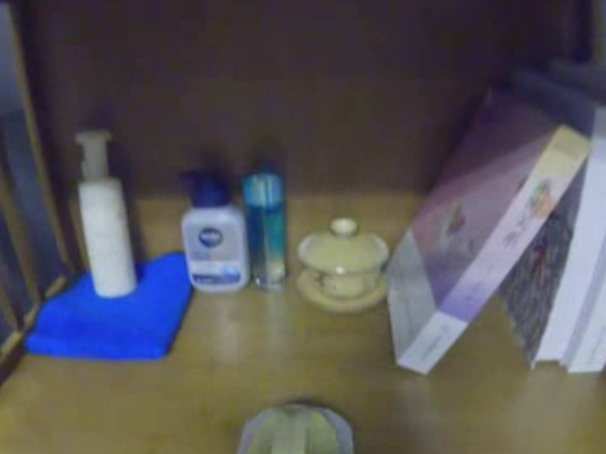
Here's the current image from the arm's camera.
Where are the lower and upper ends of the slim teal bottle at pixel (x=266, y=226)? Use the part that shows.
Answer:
(x=271, y=288) and (x=261, y=163)
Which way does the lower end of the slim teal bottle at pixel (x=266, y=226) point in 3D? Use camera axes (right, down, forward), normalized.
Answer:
(0.02, 0.84, 0.55)
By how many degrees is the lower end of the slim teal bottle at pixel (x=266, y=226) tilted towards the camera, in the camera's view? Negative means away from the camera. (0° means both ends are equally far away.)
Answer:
-34
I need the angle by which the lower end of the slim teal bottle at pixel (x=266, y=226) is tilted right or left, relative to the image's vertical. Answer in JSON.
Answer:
{"direction": "right", "degrees": 5}
